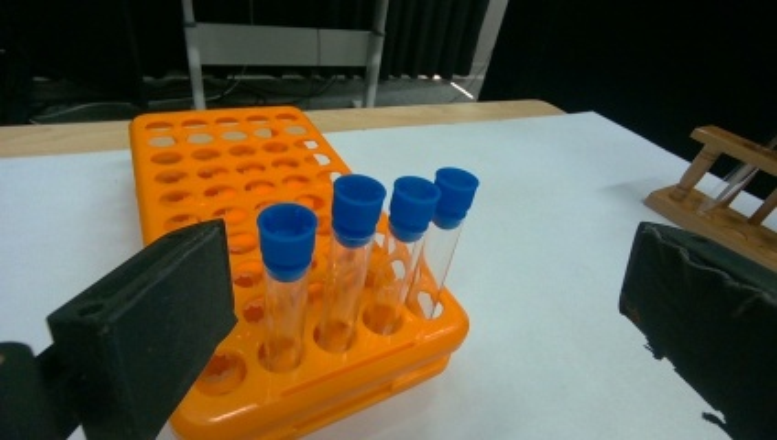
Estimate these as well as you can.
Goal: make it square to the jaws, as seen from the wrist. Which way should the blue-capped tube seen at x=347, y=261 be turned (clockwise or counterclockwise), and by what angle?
Turn it 11° CCW

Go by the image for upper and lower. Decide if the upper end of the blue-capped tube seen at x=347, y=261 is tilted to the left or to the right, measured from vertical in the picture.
Right

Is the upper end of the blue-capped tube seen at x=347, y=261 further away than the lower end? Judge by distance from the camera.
No

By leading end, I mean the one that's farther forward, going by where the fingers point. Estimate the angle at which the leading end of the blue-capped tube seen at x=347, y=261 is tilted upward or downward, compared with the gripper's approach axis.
70° down

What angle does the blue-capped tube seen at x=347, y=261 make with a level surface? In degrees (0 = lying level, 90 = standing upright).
89°

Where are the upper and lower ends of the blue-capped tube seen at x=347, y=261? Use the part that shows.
x=362, y=175 and x=332, y=351

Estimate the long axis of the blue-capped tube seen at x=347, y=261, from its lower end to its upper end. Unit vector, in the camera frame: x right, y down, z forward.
(0.18, -0.78, -0.60)

